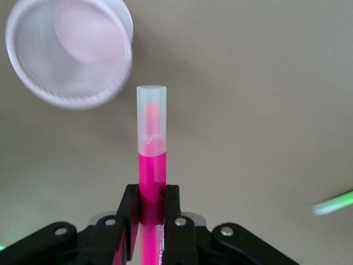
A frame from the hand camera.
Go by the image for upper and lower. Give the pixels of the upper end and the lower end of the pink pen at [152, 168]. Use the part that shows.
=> [150, 85] and [153, 264]
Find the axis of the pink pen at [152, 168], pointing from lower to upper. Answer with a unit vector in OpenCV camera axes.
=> (0.00, -0.97, -0.24)
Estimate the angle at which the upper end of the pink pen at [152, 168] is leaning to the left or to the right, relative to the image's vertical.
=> 1° left
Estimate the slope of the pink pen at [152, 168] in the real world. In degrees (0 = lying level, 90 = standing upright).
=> 18°
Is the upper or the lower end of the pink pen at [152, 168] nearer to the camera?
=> Upper
